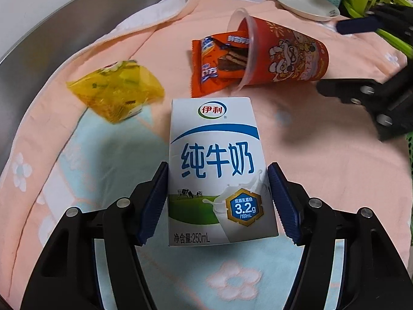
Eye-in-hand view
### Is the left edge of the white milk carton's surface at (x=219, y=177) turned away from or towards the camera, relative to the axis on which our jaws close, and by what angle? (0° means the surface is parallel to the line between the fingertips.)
2 degrees towards

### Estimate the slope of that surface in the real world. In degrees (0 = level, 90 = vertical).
2 degrees

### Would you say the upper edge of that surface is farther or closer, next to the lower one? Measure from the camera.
farther

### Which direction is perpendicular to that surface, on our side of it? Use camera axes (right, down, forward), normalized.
(-0.01, -0.42, -0.91)

